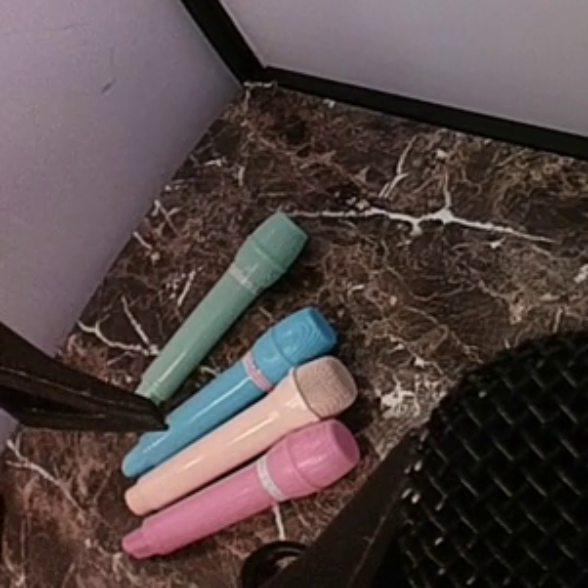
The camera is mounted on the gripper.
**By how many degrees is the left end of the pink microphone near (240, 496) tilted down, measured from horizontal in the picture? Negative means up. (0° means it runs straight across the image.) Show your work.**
Ends: left (124, 550); right (353, 439)
Result: 26

